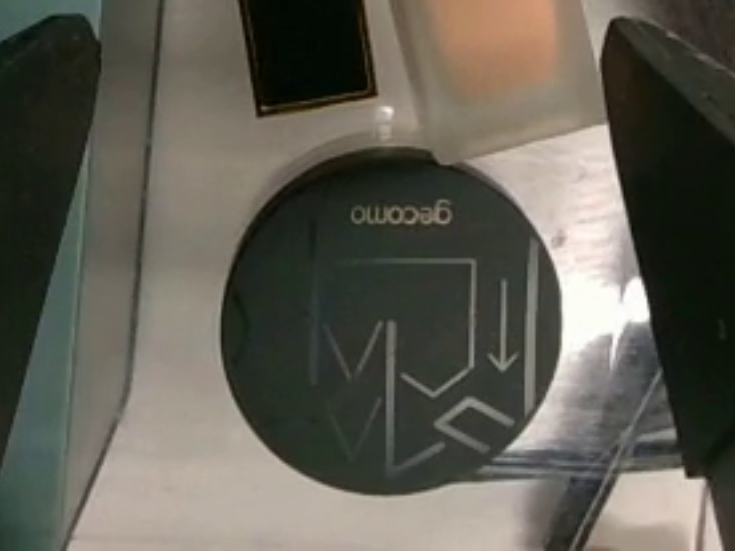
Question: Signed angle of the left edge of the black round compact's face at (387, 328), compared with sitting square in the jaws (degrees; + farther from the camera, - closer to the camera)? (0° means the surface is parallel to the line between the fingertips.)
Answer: -4

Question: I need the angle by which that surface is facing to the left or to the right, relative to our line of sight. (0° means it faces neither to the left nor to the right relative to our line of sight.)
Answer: right by 3 deg

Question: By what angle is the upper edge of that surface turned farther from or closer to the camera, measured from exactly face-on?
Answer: closer by 23 deg

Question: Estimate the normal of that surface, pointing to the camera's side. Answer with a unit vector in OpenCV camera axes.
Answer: (0.03, 0.34, -0.94)

